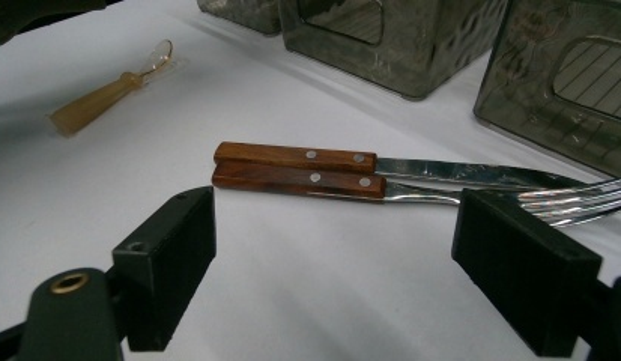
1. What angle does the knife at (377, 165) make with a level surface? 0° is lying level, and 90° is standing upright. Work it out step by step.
Ends: right (582, 185); left (214, 149)
Axis, left to right (right, down, forward): (0.98, 0.11, -0.16)
Up: (-0.11, -0.67, -0.73)
Result: 4 deg
